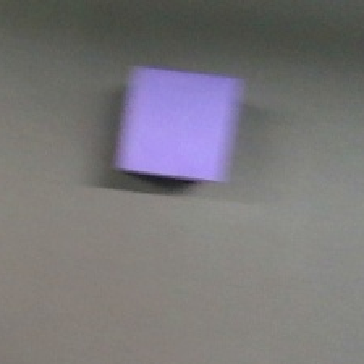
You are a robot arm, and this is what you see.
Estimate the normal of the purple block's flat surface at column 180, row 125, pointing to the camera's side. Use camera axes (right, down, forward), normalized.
[0.12, 0.12, -0.99]

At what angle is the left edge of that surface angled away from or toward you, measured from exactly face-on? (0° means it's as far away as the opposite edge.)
7 degrees toward

